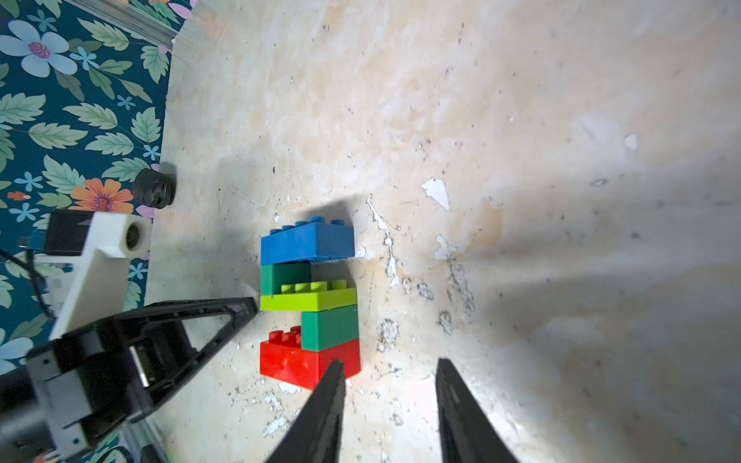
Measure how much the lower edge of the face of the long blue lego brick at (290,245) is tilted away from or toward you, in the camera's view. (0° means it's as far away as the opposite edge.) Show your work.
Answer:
Normal (right, down, forward): x=-0.63, y=-0.07, z=-0.78
Result: 4 degrees toward.
